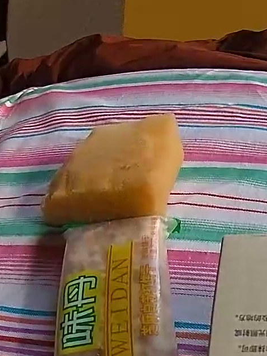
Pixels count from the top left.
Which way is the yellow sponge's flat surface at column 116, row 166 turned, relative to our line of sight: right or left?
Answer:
Left.
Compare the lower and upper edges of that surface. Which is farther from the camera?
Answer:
Upper.
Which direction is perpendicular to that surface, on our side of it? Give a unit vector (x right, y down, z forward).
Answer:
[-0.31, -0.67, -0.67]
